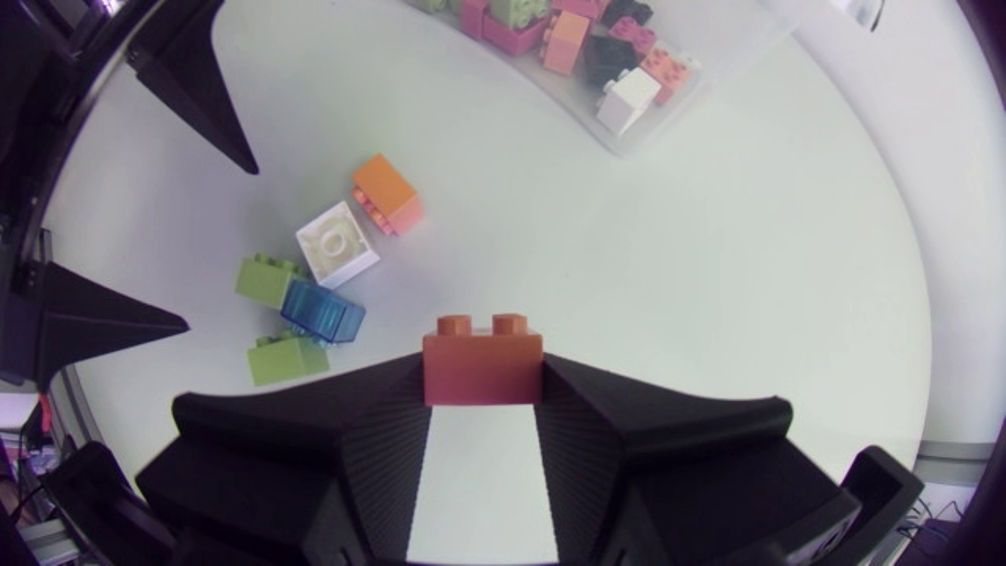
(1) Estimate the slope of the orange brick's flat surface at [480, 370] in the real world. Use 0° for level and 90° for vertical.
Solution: 5°
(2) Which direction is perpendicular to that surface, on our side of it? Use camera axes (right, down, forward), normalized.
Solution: x=0.05, y=-0.05, z=-1.00
